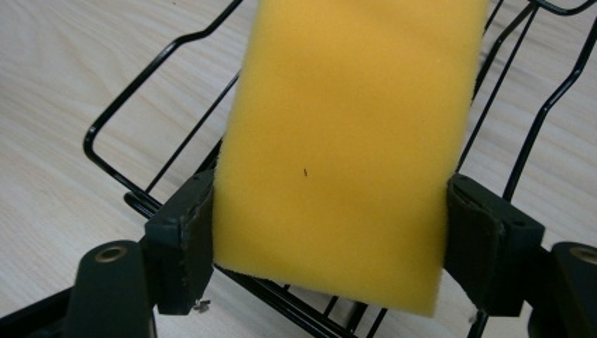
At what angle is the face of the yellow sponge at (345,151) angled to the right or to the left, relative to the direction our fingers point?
left by 1°
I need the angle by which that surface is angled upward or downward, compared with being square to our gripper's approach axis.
up by 19°
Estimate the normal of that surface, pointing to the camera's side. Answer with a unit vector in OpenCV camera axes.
[0.00, -0.01, -1.00]
